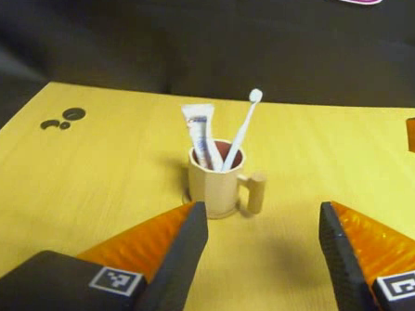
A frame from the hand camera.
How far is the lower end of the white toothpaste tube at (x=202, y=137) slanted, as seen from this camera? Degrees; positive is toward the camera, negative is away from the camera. -10
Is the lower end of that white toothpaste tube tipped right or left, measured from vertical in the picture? right
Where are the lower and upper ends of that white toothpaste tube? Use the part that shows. (x=212, y=170) and (x=194, y=103)
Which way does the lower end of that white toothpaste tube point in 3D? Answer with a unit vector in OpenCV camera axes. [0.23, 0.94, 0.23]
